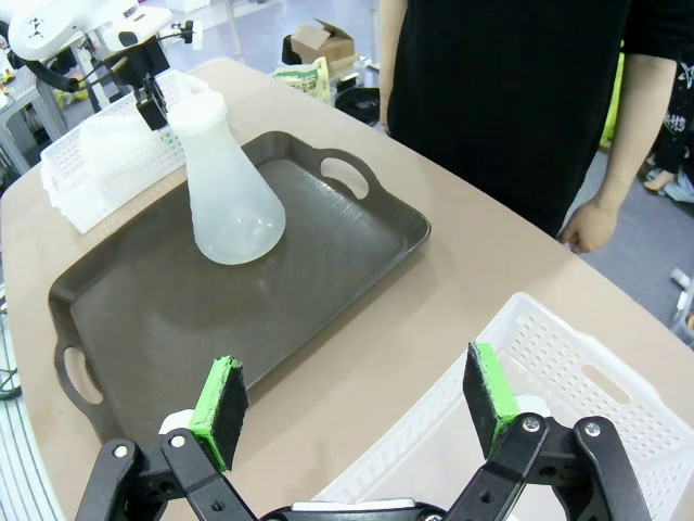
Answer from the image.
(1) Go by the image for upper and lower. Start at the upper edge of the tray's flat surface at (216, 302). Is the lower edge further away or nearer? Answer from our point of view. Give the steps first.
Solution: Normal (right, down, forward): [-0.07, -0.60, -0.80]
Result: Nearer.
